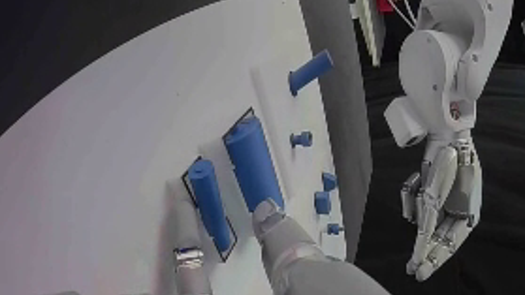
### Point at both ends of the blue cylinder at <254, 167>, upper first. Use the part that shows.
<239, 121> and <268, 213>

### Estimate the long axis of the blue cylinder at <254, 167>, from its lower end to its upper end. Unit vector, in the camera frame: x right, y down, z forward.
(-0.33, -0.89, -0.31)

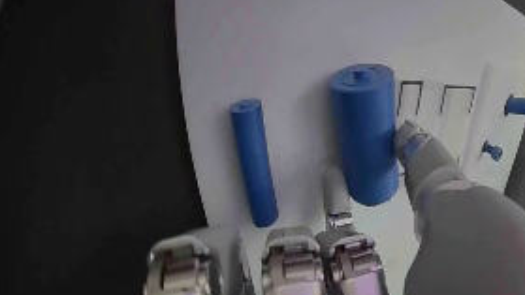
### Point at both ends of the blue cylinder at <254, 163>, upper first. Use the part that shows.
<244, 99> and <268, 225>

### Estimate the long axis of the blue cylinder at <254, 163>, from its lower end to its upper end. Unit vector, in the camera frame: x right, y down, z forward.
(-0.20, -0.91, -0.37)

